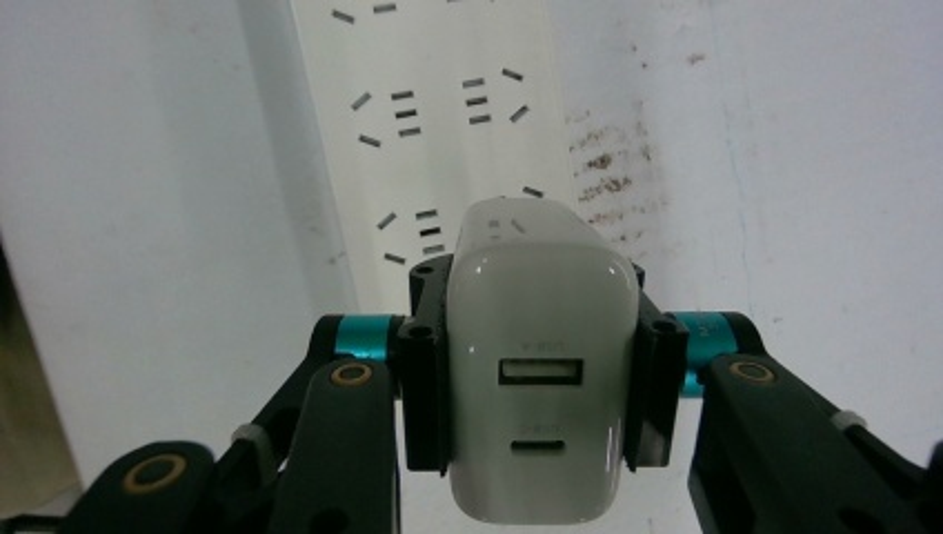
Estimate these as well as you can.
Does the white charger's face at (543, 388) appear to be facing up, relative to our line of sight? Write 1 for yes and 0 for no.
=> 0
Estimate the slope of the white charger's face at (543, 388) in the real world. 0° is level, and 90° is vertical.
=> 9°
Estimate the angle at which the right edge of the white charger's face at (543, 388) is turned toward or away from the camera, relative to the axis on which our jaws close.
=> 1° away from the camera
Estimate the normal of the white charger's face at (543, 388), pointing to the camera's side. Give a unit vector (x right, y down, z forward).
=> x=0.02, y=0.25, z=-0.97
